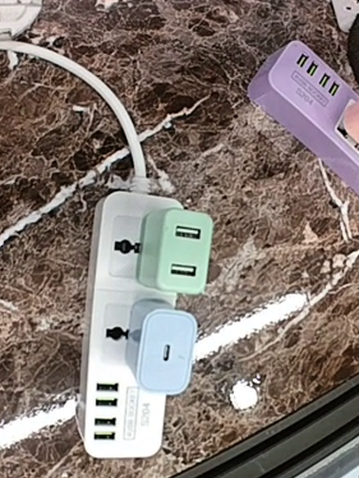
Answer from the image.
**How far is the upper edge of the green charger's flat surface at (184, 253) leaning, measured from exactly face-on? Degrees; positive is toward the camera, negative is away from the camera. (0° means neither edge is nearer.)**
0

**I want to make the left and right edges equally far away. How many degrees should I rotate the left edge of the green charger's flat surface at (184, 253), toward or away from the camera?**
Turn it 19 deg away from the camera.

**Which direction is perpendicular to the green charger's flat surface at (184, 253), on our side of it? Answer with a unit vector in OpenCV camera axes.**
(0.31, -0.02, -0.95)

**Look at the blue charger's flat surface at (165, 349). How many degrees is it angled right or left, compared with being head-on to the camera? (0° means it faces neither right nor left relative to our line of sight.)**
12 deg right.

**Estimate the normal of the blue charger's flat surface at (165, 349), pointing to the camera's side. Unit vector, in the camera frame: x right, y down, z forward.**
(0.24, -0.03, -0.97)

